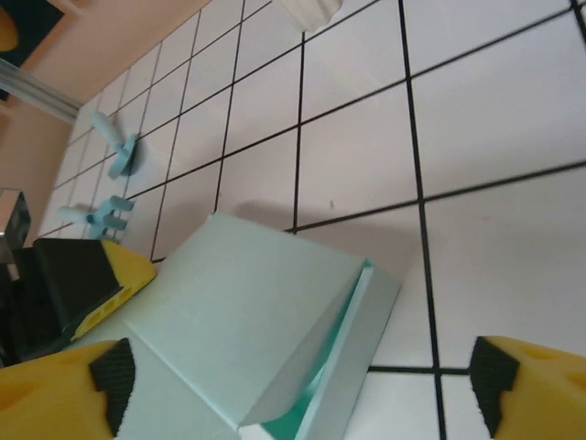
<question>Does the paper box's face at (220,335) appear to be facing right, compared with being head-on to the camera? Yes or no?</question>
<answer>no</answer>
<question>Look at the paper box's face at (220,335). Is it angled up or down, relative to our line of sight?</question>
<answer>up</answer>
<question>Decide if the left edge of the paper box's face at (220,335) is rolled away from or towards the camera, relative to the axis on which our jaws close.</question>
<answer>away from the camera</answer>
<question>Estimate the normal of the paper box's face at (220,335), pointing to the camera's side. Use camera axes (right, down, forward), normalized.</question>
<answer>x=-0.34, y=-0.73, z=-0.60</answer>
